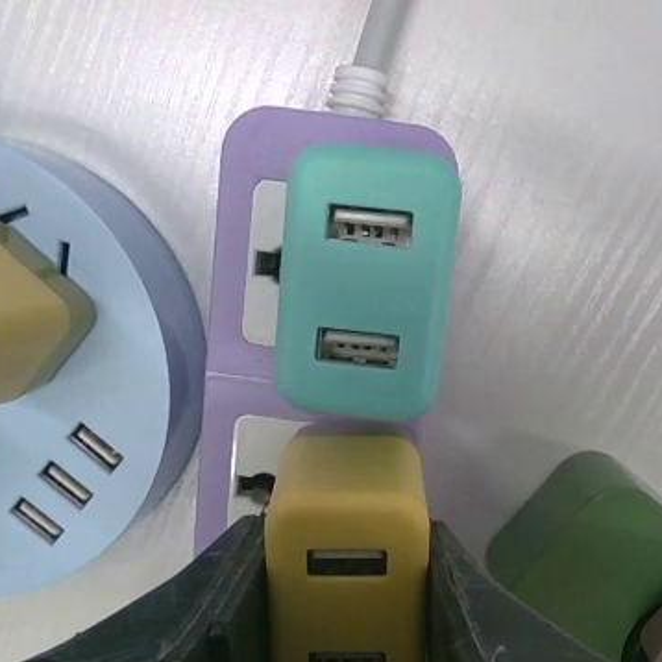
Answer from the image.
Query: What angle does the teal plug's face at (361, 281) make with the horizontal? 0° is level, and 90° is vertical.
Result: 3 degrees
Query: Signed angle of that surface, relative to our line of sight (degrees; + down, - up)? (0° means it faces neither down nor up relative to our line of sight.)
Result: 4
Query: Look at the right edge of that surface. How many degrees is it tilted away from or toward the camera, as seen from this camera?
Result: 6 degrees toward
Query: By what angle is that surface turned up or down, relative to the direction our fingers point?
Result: 34 degrees up
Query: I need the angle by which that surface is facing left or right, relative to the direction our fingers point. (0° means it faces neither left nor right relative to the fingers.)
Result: 5 degrees left
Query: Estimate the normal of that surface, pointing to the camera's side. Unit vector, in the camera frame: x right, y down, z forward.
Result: x=-0.14, y=0.14, z=-0.98
